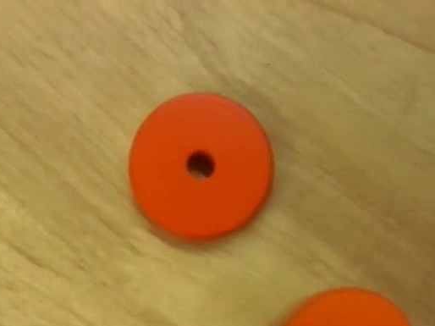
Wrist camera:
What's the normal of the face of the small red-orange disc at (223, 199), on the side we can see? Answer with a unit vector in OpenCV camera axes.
x=-0.02, y=-0.10, z=-0.99
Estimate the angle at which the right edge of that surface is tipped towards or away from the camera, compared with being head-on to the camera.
1 degree towards the camera.
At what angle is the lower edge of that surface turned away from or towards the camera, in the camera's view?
3 degrees towards the camera.
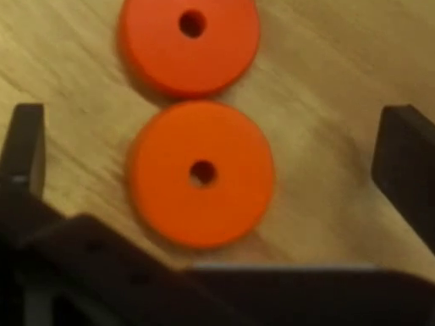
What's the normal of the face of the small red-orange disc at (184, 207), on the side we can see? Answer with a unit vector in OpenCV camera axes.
x=0.27, y=0.02, z=-0.96
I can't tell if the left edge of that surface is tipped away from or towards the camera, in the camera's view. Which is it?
Towards the camera.
